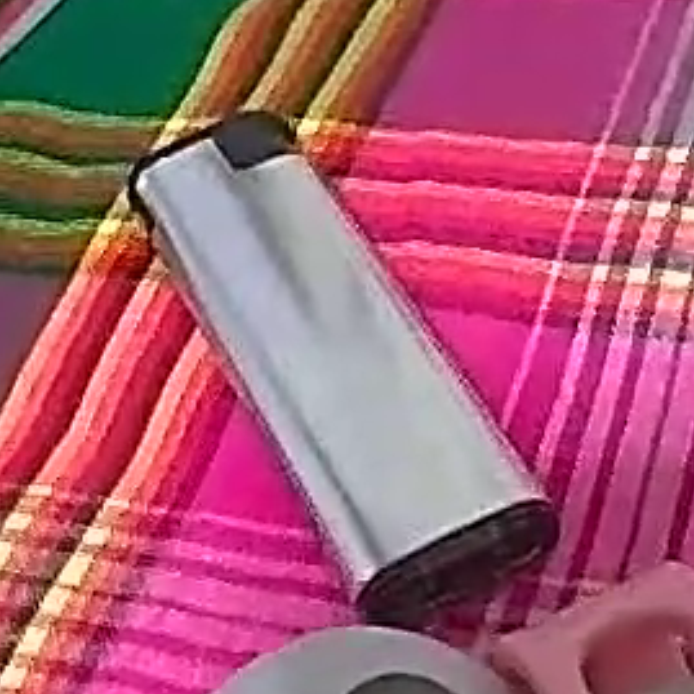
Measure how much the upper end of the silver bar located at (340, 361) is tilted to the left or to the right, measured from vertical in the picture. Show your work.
Ends: upper (200, 129); lower (479, 594)
Result: left by 31°
